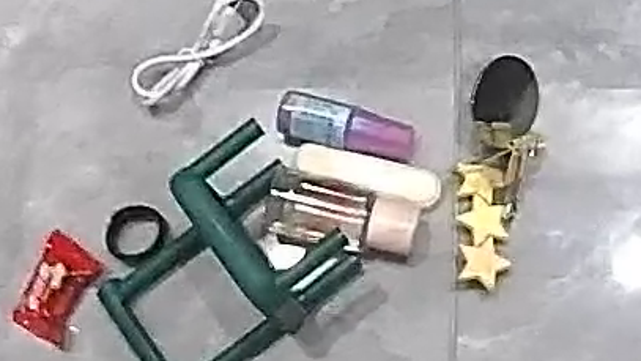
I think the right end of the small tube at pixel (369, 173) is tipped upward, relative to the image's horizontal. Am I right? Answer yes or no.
no
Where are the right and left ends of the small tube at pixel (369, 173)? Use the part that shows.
(442, 191) and (295, 156)
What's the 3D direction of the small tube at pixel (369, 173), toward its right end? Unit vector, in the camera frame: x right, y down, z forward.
[0.97, 0.23, -0.04]
